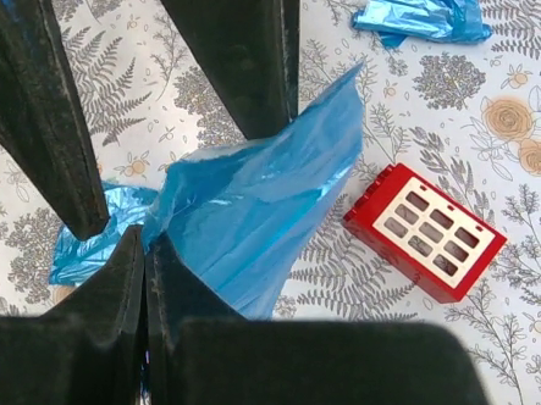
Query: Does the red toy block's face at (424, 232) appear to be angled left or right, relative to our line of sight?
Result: right
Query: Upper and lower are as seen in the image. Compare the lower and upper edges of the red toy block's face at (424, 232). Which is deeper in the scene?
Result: upper
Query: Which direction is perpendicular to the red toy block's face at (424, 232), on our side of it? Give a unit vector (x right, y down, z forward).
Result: x=0.10, y=-0.24, z=-0.97
